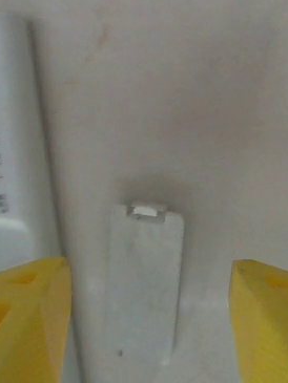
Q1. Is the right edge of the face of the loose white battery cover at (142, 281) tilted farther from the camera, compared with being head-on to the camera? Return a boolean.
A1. false

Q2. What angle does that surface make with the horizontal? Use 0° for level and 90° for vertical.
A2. 9 deg

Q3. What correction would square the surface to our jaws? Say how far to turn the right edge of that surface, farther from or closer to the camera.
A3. turn it farther from the camera by 8 deg

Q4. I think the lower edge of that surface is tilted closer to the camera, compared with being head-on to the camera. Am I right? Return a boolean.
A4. false

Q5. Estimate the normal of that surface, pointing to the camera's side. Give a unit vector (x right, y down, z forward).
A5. [-0.15, 0.44, -0.89]

